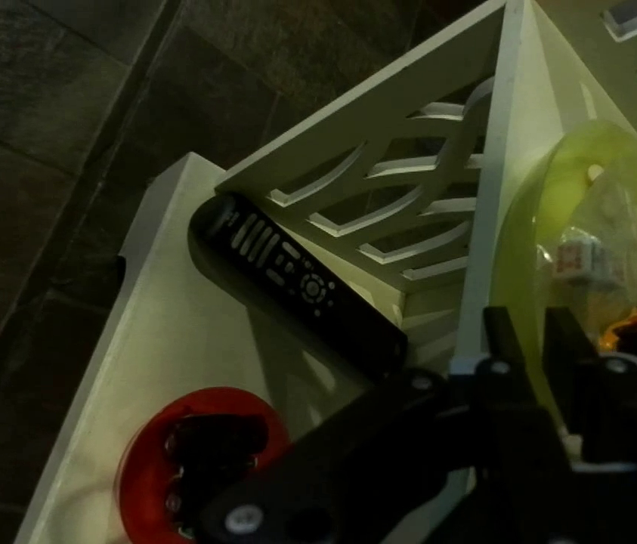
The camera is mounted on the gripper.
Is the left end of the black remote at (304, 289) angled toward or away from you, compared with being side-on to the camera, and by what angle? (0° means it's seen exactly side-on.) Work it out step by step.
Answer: Ends: left (203, 203); right (399, 369)
Axis, right to left (right, down, forward): [-0.67, -0.61, -0.42]
Result: 26 deg toward me
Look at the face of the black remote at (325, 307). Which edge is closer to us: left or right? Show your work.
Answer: Normal (right, down, forward): [0.60, -0.09, -0.79]
Result: The left edge
